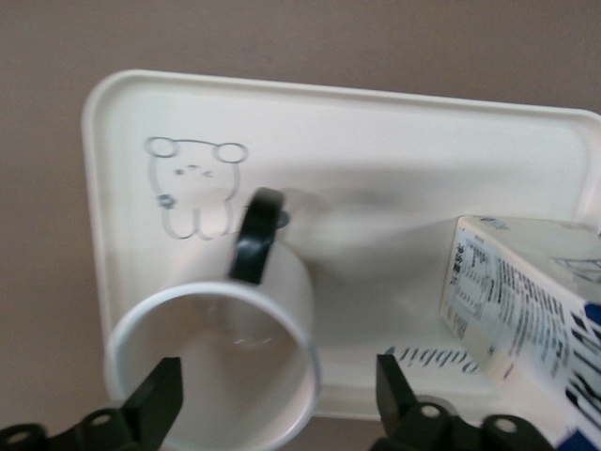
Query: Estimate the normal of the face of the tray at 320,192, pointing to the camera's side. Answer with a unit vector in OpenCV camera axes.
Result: x=-0.01, y=0.28, z=-0.96
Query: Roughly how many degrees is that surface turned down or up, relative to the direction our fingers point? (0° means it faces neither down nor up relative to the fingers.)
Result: Down by 12 degrees
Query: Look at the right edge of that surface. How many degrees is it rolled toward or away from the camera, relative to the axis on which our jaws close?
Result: 0 degrees
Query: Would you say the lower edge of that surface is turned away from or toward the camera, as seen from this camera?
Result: Away from the camera
